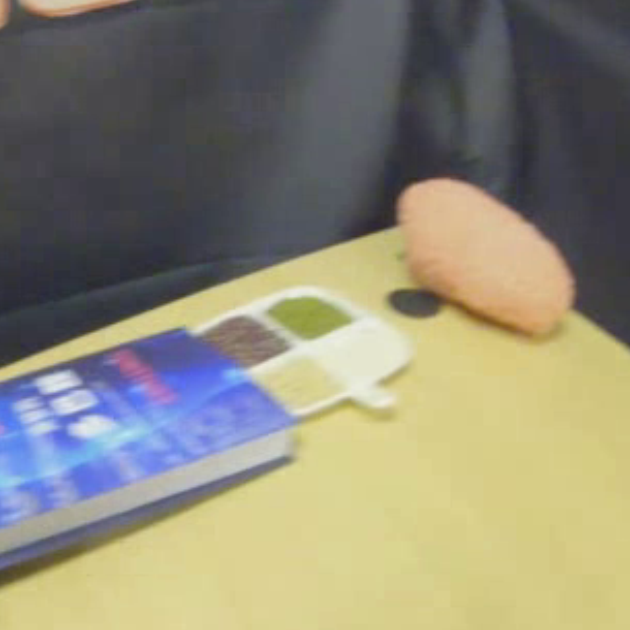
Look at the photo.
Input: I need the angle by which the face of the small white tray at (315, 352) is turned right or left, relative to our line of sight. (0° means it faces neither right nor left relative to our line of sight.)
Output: 0 degrees.
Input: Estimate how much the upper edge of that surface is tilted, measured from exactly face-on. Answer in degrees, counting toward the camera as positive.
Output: -55
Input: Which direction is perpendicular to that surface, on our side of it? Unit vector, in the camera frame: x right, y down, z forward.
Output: [-0.01, -0.85, -0.53]
